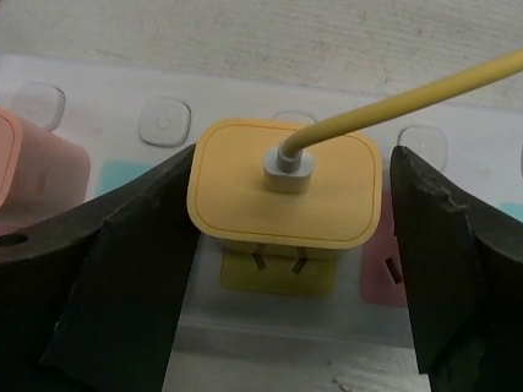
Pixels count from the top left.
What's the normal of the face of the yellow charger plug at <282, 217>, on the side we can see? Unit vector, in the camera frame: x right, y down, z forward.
x=-0.07, y=-0.16, z=-0.98
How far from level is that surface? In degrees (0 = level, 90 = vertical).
3°
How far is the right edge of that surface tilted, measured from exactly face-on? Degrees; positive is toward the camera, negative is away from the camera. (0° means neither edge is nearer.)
2
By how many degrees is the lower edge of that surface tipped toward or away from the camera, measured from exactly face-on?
Toward by 7°
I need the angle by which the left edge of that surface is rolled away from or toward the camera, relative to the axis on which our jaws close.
Toward by 2°
